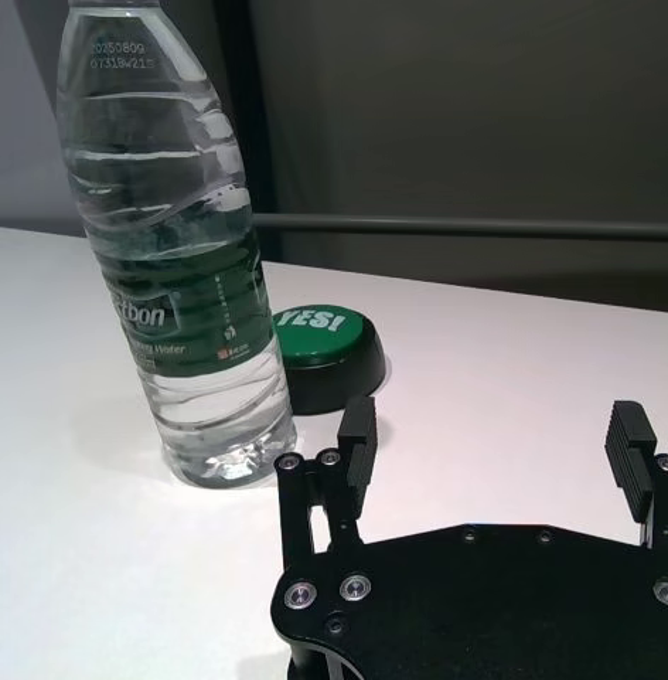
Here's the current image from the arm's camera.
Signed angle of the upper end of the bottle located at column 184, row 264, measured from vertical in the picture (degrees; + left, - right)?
16

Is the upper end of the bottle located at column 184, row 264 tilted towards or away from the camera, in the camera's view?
towards the camera

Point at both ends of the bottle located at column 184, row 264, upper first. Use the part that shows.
column 108, row 0 and column 246, row 482

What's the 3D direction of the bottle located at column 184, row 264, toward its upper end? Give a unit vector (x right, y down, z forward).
x=-0.12, y=-0.86, z=-0.50

